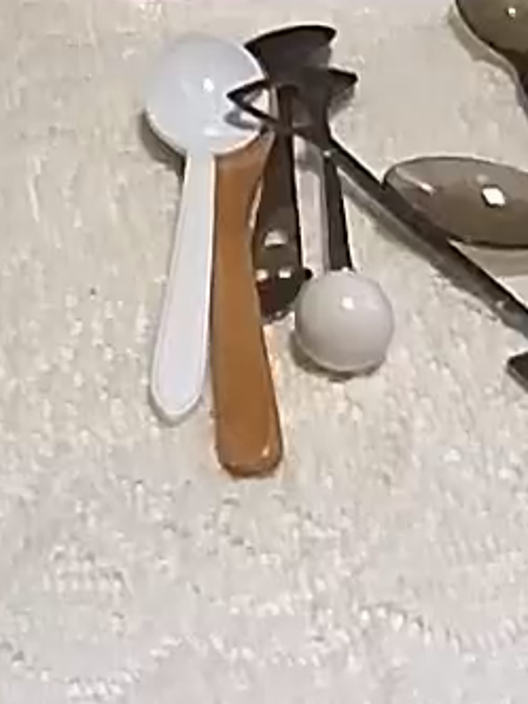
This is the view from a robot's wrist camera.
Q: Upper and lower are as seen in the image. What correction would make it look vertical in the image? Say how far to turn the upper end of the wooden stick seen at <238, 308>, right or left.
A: Turn it 3° right
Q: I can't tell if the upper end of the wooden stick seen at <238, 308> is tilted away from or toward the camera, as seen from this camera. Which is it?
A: Away
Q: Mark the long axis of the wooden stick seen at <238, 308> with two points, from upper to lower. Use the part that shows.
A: <229, 139> and <245, 476>
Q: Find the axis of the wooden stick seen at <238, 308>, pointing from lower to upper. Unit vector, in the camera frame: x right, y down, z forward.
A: (-0.05, -0.72, 0.70)
